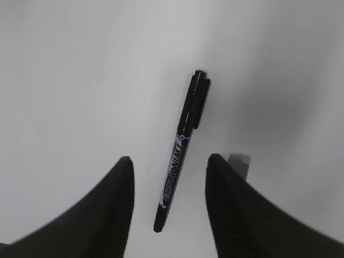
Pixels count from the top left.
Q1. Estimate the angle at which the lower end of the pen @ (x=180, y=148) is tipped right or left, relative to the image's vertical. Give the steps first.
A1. Ends: lower (x=156, y=232); upper (x=203, y=71)
Result: left by 16°

